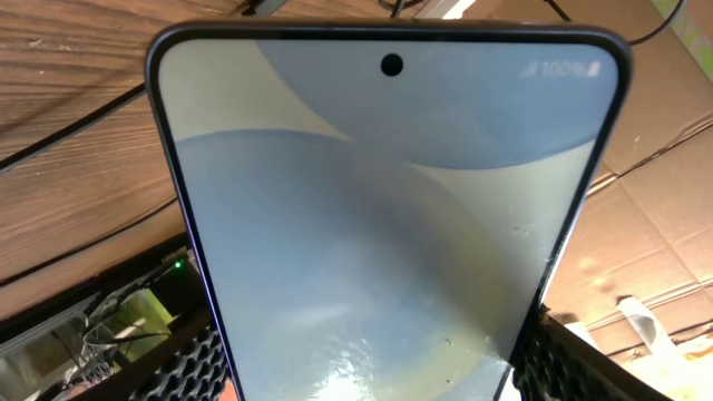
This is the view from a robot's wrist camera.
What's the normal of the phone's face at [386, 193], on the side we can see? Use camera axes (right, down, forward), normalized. (-0.01, 0.49, -0.87)
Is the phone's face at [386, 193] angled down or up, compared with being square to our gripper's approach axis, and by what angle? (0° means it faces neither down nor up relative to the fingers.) 3° down.
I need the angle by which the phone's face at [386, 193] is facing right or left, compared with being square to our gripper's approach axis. 0°.
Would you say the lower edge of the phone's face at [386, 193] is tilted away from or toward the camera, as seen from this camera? Away.
